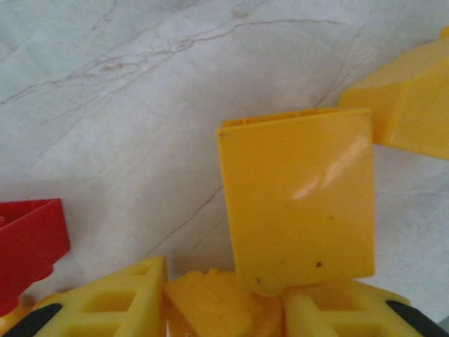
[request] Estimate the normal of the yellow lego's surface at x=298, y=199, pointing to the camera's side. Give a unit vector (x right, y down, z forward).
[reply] [-0.03, 0.19, -0.98]
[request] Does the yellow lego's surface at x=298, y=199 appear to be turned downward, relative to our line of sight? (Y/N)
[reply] Y
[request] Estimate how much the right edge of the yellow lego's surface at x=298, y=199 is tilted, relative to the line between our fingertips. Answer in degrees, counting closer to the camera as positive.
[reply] 3
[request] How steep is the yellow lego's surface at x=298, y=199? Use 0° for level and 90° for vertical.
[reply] 2 degrees
